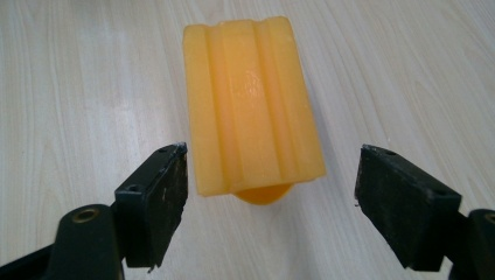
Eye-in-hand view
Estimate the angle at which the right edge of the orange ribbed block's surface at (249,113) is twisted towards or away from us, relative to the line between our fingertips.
3° away
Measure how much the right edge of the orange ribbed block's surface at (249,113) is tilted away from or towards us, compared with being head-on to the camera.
4° away
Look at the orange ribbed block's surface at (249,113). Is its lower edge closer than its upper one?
yes
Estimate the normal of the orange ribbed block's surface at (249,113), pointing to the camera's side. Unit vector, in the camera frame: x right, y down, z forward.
x=0.07, y=-0.27, z=-0.96
